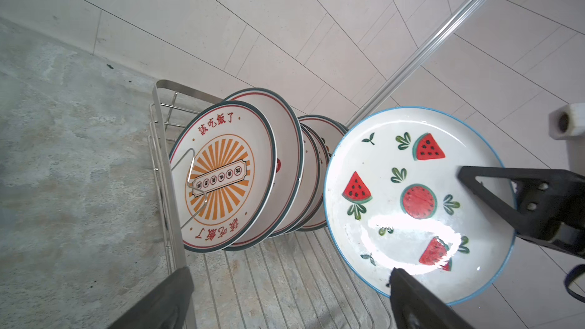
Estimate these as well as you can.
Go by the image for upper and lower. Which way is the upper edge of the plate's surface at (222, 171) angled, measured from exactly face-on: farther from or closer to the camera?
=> Farther
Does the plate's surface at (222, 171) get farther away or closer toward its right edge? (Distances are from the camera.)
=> Closer
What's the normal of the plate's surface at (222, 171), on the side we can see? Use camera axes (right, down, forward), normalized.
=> x=-0.40, y=-0.28, z=-0.87
